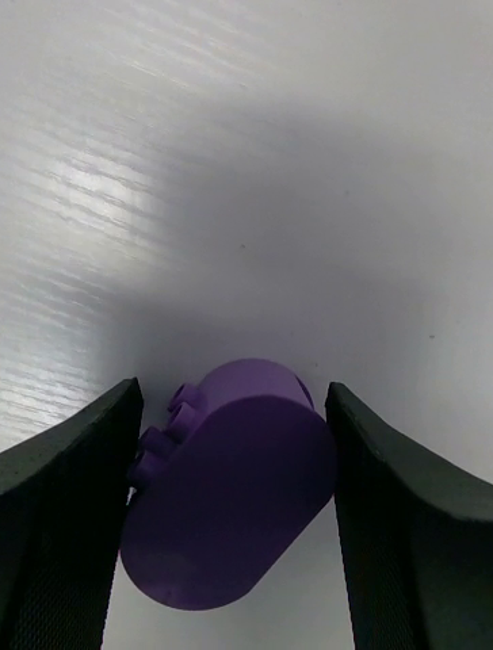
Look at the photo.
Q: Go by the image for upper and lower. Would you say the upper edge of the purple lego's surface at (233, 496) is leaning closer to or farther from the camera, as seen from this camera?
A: Closer.
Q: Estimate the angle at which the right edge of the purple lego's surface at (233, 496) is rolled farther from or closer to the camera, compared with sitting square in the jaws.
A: Farther by 7°.
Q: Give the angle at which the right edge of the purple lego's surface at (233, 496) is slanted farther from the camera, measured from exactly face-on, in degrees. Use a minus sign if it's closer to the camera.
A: 5
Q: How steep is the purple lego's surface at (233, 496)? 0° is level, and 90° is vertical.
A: 7°.
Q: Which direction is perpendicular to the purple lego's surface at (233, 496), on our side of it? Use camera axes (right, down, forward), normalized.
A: [0.09, 0.33, -0.94]
